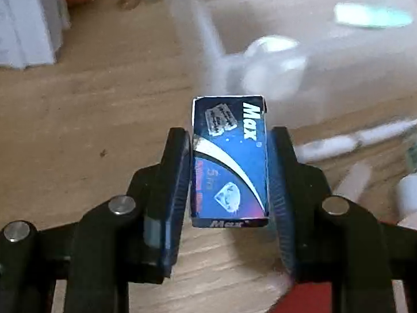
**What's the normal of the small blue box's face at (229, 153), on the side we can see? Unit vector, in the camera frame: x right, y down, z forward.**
(-0.03, -0.37, -0.93)

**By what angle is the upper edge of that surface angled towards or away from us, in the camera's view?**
22° away from us

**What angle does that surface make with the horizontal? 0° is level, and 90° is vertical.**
8°

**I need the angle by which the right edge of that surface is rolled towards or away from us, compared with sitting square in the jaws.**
0°

